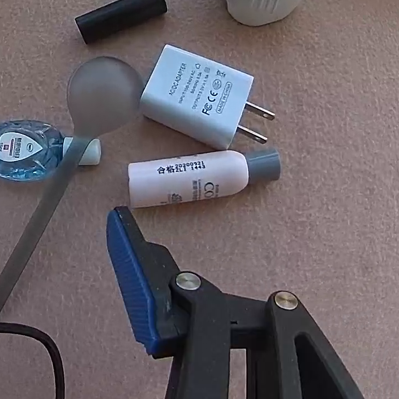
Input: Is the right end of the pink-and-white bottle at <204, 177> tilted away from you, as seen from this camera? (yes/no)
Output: yes
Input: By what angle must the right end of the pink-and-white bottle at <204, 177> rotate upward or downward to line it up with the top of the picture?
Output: turn it 10 degrees down
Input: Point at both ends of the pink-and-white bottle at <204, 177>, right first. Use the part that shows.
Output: <280, 163> and <128, 189>
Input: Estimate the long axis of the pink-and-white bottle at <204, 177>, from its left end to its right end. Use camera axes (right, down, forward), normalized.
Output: [0.97, -0.14, 0.19]
